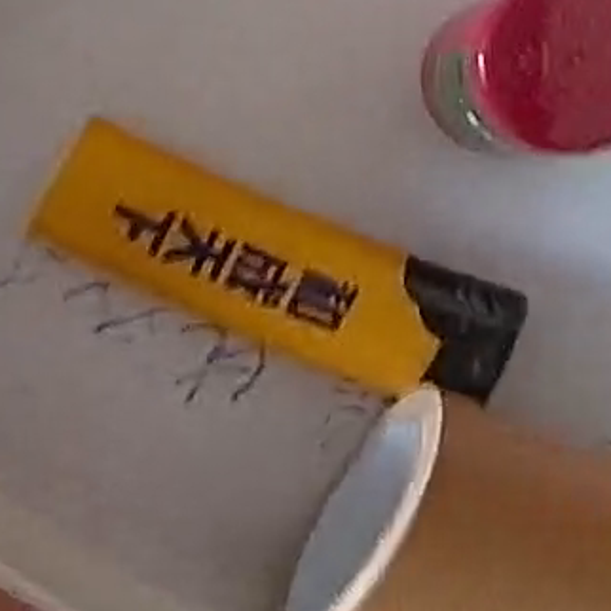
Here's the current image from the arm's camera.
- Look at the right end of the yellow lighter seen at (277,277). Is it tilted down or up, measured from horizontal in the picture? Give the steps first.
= Ends: right (507,361); left (55,171)
Result: down
